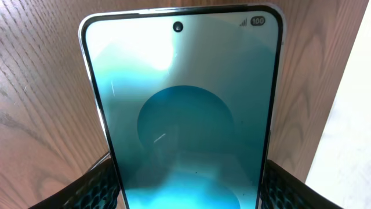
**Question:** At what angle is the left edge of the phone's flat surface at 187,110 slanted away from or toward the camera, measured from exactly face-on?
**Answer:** away from the camera by 2 degrees

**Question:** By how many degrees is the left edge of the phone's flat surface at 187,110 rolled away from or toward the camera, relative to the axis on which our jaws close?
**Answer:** away from the camera by 2 degrees

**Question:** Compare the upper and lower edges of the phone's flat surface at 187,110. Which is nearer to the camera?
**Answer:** the upper edge

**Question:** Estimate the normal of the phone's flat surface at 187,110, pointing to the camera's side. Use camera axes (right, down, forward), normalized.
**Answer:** (-0.04, 0.38, -0.93)

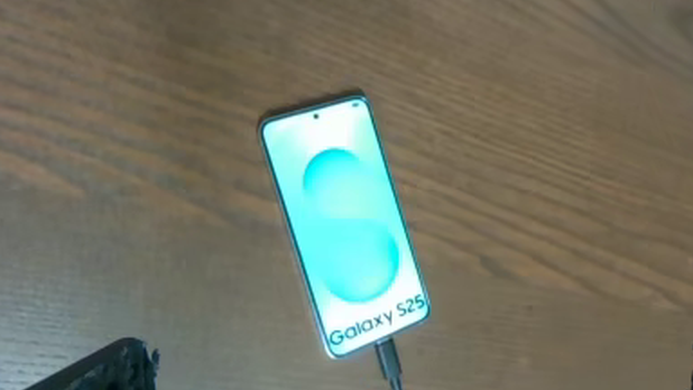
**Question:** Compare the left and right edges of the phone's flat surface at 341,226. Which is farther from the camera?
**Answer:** the right edge

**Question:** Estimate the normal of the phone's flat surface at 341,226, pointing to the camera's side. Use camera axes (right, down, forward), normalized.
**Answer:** (0.30, -0.01, -0.95)

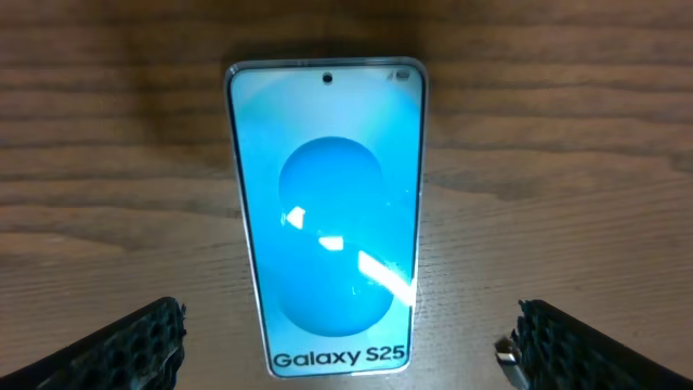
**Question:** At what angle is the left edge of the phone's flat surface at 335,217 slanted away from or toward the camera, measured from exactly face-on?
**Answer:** toward the camera by 3 degrees

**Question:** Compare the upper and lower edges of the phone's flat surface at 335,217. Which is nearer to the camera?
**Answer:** the upper edge

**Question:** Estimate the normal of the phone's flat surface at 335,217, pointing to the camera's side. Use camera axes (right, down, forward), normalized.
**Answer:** (0.07, 0.38, -0.92)

